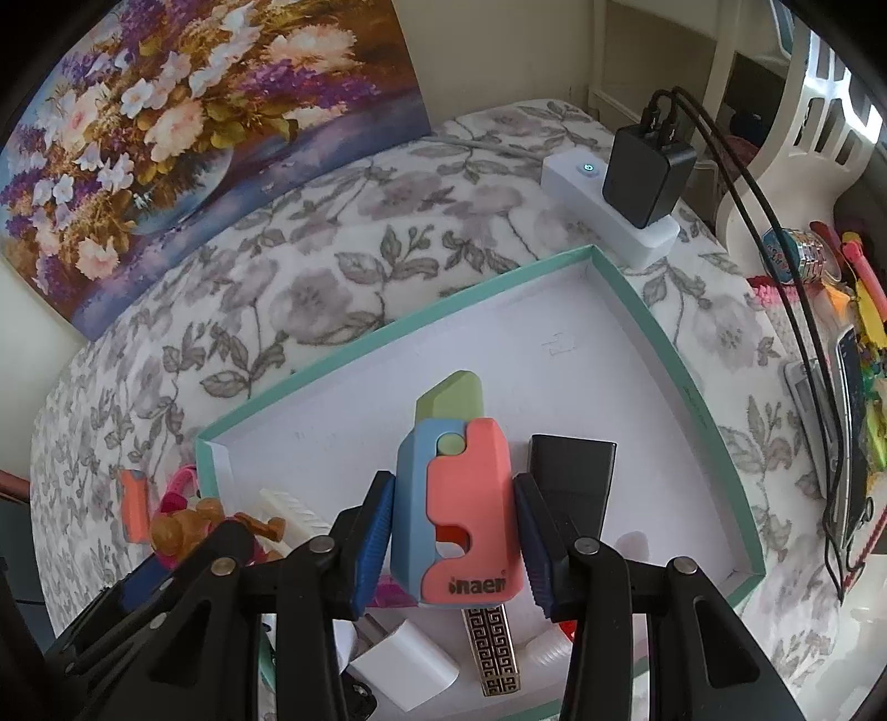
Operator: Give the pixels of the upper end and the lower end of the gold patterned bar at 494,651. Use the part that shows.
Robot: 485,605 and 503,695
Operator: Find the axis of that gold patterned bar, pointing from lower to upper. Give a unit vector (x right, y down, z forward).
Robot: [-0.18, -0.94, 0.30]
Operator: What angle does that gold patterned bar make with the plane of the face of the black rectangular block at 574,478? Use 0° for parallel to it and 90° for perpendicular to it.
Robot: 1 degree.
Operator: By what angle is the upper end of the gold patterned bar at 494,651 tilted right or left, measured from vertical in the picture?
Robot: 11 degrees left.
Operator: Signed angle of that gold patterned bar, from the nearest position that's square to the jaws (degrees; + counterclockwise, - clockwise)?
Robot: 12
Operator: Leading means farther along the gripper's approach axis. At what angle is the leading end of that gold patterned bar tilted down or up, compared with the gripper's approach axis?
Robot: 63 degrees up.
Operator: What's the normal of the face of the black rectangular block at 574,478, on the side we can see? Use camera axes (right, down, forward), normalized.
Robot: [-0.16, -0.29, -0.94]
